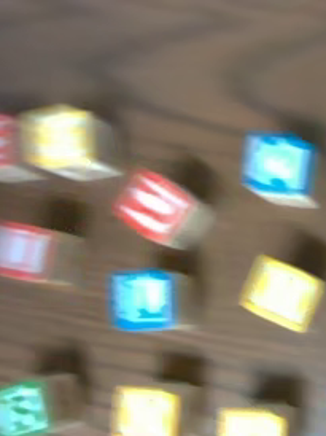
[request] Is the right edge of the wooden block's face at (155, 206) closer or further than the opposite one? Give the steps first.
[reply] Normal (right, down, forward): [-0.46, -0.14, -0.88]
Result: Closer.
